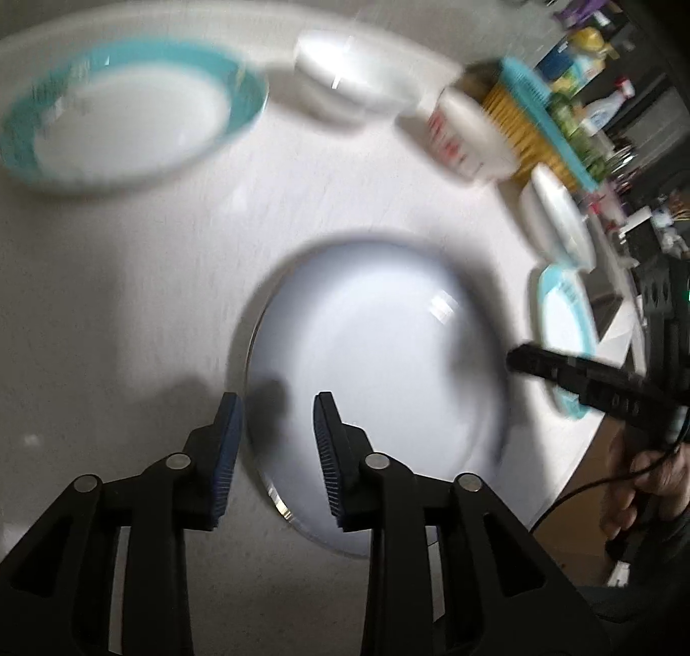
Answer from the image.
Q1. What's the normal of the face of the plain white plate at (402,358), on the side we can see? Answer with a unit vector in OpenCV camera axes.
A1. [0.51, -0.22, -0.83]

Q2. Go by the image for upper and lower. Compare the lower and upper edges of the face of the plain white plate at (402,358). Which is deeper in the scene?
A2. The upper edge.

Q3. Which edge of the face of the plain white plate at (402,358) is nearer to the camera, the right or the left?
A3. The left edge.

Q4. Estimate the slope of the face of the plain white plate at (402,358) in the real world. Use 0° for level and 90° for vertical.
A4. 4°.

